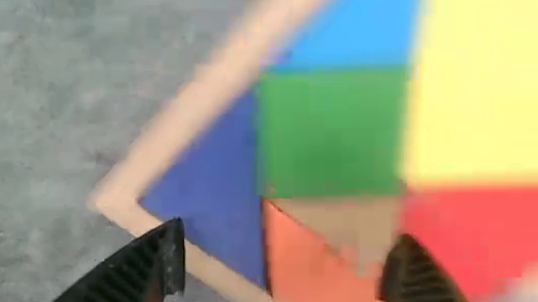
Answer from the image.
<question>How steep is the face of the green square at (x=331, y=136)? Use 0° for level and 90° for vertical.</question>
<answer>2 degrees</answer>
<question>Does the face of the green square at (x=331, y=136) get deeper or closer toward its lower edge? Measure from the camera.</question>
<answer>deeper</answer>
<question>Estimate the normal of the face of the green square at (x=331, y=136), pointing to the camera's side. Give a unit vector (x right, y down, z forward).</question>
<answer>(0.04, 0.43, -0.90)</answer>
